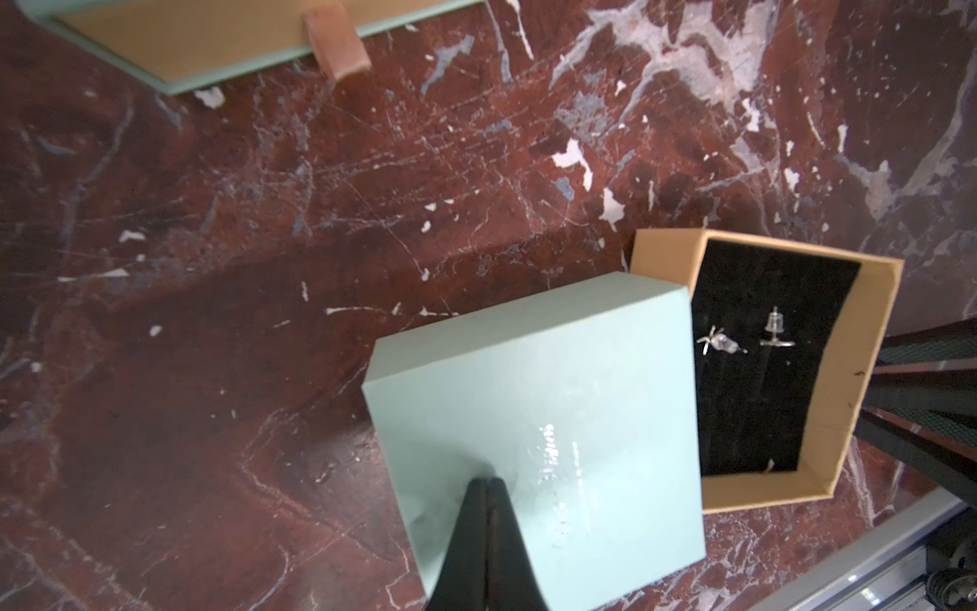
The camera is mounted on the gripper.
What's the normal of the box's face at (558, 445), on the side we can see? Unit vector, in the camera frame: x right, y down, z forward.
[0.21, 0.21, -0.95]
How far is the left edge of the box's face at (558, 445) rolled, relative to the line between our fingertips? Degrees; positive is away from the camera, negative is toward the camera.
-12
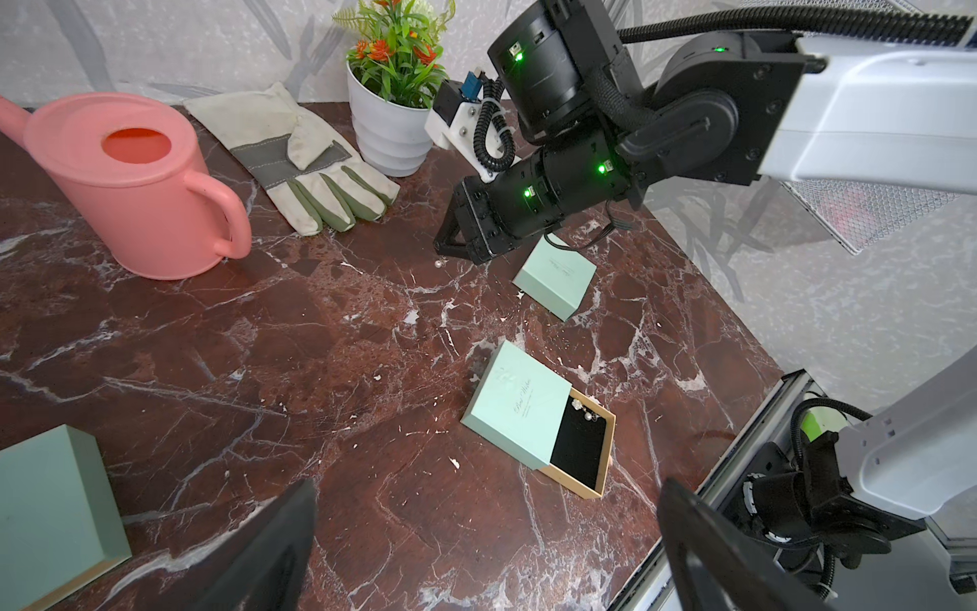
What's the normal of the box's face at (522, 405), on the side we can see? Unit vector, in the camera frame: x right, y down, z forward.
[0.37, -0.50, -0.79]
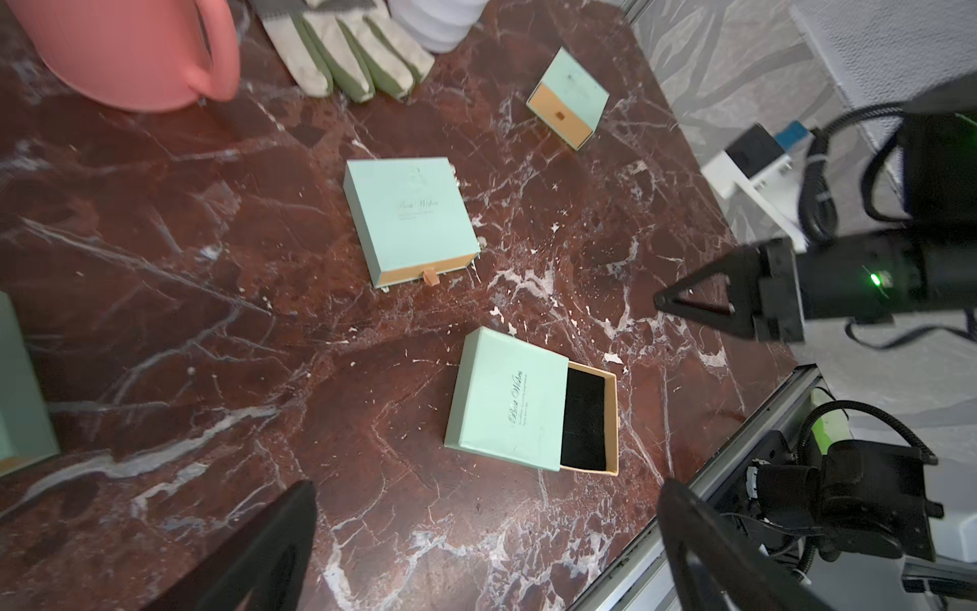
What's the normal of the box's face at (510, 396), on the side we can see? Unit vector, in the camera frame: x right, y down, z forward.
[0.45, -0.31, -0.84]
